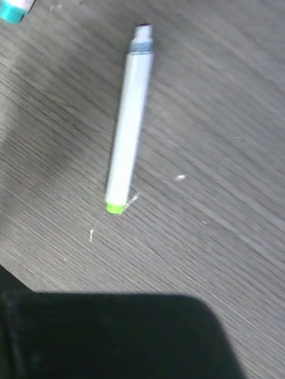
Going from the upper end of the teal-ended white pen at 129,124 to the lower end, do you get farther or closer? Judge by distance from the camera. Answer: Farther
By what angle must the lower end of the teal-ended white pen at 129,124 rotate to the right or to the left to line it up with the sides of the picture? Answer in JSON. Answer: {"turn": "right", "degrees": 9}
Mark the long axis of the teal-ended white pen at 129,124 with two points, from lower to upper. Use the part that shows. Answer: 115,214 and 144,24
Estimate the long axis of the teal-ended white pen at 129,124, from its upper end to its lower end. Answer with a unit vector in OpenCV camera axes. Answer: x=-0.15, y=0.90, z=0.41
